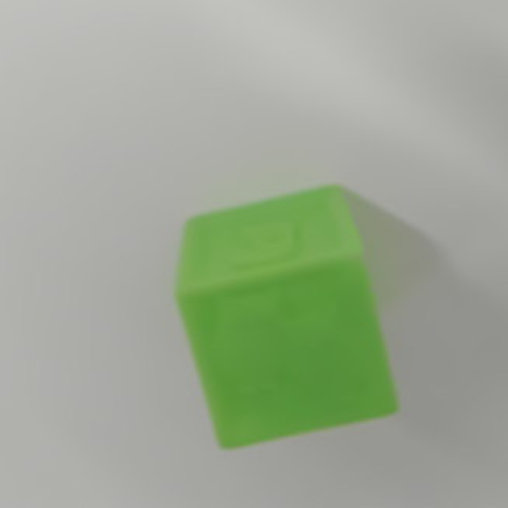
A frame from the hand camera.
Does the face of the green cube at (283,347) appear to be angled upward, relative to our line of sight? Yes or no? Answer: No.
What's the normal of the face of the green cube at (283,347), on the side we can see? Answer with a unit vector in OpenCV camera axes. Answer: x=0.05, y=0.40, z=-0.92
